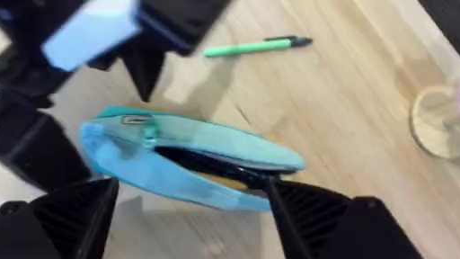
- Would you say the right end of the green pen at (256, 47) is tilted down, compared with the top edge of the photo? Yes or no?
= No
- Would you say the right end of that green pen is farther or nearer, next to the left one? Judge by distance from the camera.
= Farther
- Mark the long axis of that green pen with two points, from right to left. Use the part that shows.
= (312, 39) and (204, 54)
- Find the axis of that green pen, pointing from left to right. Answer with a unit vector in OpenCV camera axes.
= (0.94, -0.17, 0.30)
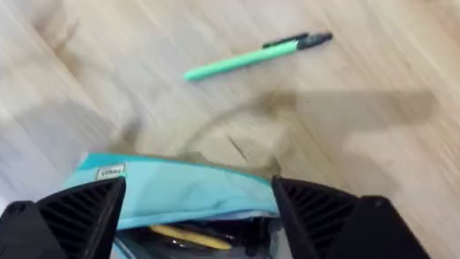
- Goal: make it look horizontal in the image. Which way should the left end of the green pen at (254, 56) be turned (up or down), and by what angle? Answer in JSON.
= {"turn": "up", "degrees": 17}
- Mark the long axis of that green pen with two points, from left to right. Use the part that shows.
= (184, 78) and (331, 32)
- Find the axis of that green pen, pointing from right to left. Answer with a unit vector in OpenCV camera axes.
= (-0.96, 0.25, 0.10)
